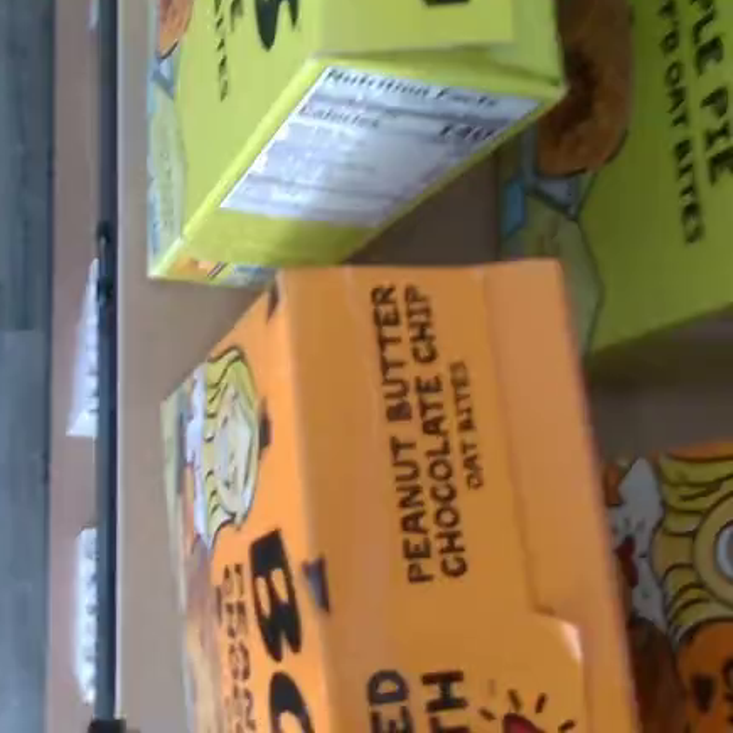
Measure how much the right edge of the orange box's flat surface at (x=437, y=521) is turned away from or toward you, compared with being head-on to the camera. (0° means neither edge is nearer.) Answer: 21 deg away
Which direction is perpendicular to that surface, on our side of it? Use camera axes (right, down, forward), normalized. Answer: x=0.30, y=-0.20, z=-0.93
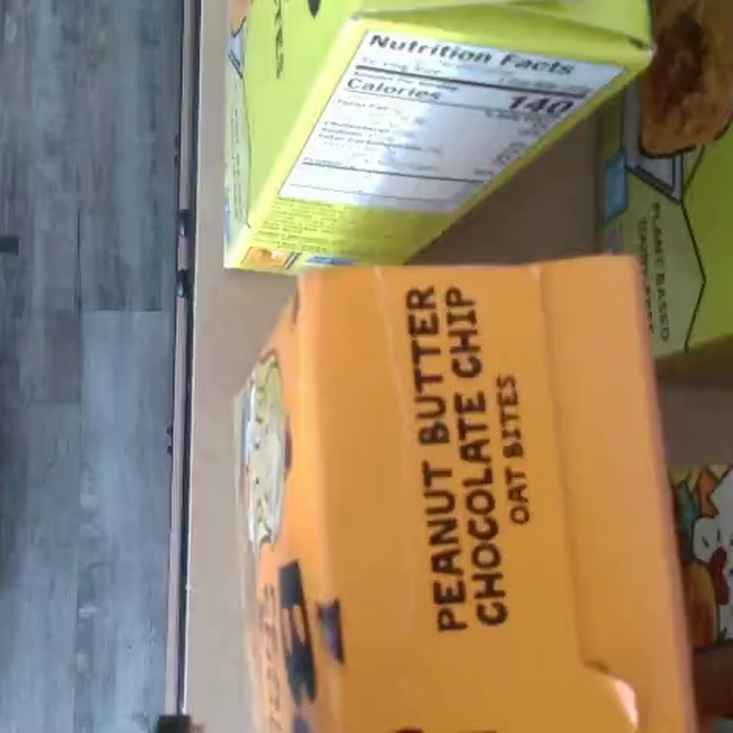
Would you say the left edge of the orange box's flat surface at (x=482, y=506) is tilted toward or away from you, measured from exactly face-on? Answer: toward
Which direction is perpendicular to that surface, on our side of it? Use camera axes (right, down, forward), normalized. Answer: x=0.18, y=-0.15, z=-0.97
